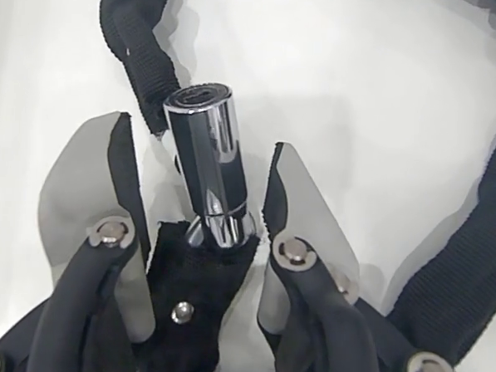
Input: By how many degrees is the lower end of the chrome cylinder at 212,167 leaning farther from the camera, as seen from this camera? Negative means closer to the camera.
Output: 22
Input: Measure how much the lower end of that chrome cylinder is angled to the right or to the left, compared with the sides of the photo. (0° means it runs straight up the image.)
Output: To the right by 11°.
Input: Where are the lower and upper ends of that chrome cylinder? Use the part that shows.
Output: 227,249 and 196,85
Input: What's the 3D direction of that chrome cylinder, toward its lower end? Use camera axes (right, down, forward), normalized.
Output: [0.14, 0.90, 0.42]
